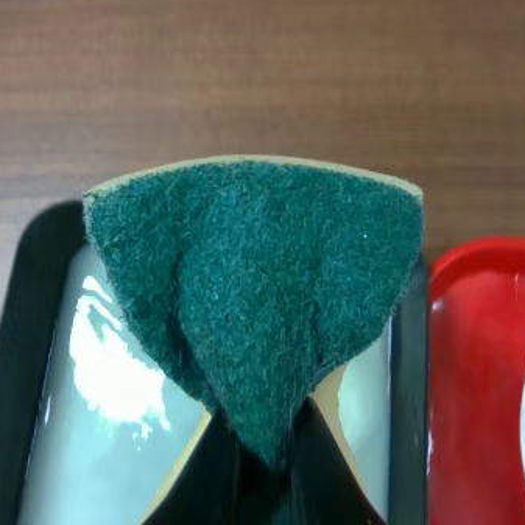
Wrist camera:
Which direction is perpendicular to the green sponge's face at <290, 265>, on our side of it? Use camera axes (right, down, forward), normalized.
[0.08, 0.06, -1.00]

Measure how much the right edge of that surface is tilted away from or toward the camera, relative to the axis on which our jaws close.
Away by 5°

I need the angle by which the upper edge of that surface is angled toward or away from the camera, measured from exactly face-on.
Toward by 4°

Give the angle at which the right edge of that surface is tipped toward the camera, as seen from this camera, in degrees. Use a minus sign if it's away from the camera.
-8

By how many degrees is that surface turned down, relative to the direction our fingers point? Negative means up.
-25

